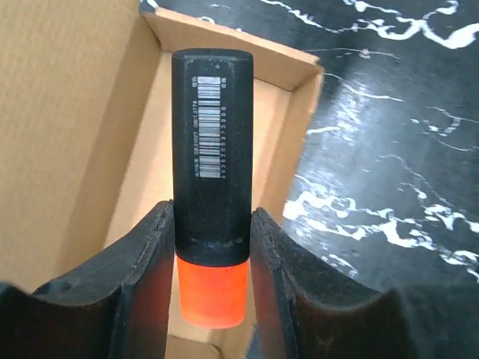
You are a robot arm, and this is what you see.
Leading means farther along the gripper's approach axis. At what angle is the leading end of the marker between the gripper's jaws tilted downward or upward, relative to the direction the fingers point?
55° up.
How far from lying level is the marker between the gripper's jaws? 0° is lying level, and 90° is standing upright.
18°.
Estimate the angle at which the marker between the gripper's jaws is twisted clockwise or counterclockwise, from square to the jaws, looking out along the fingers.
0°.
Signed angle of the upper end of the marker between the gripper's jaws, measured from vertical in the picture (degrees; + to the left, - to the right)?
0
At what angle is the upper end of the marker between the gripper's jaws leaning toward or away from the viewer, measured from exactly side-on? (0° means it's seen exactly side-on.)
21° toward.
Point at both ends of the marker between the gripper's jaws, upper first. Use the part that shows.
x=213, y=49 and x=215, y=328
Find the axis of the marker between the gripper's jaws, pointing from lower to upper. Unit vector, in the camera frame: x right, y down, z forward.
x=0.01, y=-0.95, z=-0.30
